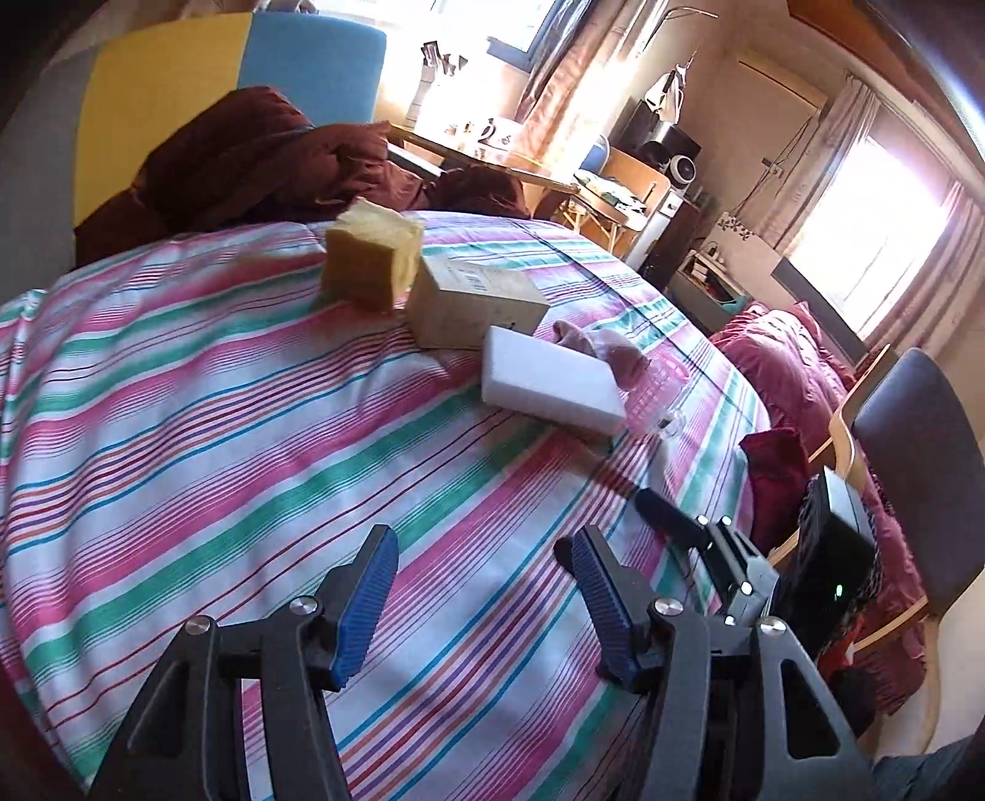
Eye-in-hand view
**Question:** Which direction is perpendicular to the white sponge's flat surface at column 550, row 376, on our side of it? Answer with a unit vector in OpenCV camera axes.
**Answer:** x=0.36, y=-0.64, z=-0.68

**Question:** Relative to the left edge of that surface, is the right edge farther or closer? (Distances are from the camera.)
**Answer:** Farther

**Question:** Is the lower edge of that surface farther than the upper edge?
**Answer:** No

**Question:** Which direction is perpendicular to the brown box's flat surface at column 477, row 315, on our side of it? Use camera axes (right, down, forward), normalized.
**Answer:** x=0.39, y=0.73, z=-0.56

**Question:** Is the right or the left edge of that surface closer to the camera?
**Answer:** The left edge

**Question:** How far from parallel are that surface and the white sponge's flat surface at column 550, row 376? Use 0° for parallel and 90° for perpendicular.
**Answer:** 87°

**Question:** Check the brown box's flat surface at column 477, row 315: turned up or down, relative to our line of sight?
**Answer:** Down

